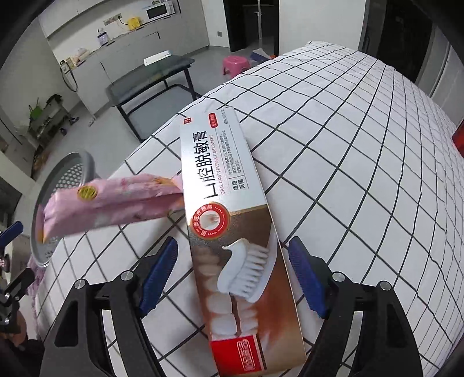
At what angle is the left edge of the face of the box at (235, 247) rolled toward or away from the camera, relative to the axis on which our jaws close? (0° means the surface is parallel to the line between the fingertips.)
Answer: 2° away
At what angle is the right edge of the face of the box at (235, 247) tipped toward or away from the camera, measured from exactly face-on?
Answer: 1° toward
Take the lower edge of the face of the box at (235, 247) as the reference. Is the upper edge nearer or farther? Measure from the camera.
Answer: farther
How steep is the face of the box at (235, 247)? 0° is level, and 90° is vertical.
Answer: 4°
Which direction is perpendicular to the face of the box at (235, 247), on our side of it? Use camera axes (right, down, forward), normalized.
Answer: (-0.04, -0.46, -0.89)
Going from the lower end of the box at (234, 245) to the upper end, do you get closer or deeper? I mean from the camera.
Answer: deeper
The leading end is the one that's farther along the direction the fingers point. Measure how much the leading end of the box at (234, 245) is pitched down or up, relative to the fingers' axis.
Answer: 50° up
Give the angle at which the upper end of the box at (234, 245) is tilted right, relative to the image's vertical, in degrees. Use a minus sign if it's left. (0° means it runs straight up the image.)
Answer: -12
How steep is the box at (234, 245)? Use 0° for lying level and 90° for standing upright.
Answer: 1°
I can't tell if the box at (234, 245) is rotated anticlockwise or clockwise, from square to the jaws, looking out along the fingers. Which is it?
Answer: anticlockwise
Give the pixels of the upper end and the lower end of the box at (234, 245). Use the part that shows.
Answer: (208, 110) and (263, 375)
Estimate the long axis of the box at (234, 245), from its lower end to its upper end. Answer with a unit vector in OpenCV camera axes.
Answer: (-0.19, -0.87, 0.46)
